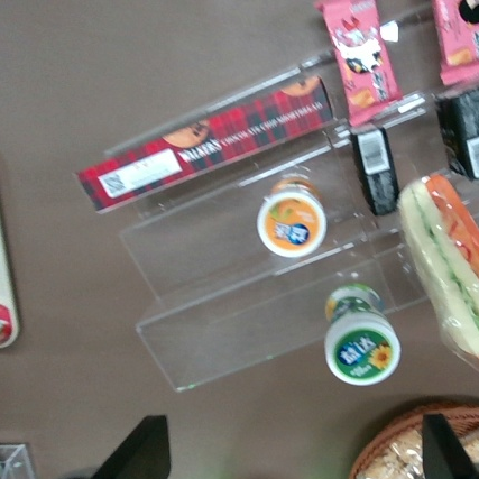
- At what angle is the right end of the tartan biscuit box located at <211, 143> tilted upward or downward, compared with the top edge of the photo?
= 21° up
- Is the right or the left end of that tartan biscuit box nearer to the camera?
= right
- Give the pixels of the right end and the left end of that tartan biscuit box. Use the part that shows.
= <327, 98> and <86, 192>
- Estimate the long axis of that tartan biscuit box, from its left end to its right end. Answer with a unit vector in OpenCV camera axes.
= [0.90, -0.34, -0.26]
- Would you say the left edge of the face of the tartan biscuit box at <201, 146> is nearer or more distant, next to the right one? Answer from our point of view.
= more distant
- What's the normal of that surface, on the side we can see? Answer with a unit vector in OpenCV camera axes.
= [-0.15, 0.32, -0.94]
